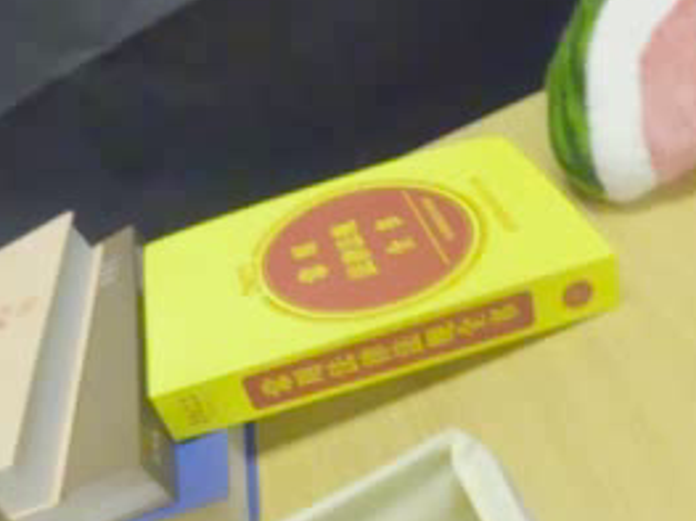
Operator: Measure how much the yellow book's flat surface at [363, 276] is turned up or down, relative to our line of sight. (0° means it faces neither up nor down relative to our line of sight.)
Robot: 51 degrees up.
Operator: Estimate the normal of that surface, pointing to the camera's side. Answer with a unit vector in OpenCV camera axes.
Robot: x=-0.24, y=-0.77, z=-0.59
